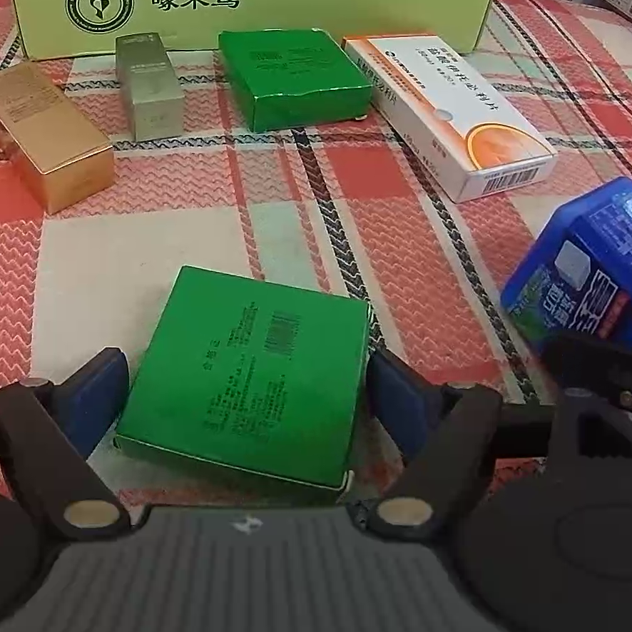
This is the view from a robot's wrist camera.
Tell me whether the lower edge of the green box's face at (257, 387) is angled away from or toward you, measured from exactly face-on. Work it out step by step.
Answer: Normal (right, down, forward): x=0.12, y=-0.53, z=-0.84
Result: toward
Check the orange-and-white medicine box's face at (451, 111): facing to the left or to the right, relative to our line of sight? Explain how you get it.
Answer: Normal (right, down, forward): x=0.18, y=-0.52, z=-0.83
Result: right
